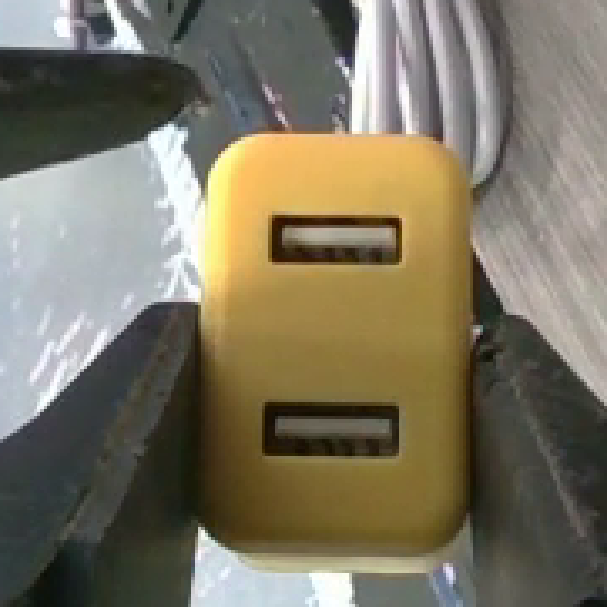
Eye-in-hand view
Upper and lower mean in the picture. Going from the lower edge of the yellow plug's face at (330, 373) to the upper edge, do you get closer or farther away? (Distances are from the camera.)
Farther away
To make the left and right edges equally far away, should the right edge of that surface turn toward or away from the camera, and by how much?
Turn it away from the camera by 1°
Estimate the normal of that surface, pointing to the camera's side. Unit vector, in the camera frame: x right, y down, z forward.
x=-0.04, y=-0.20, z=-0.98
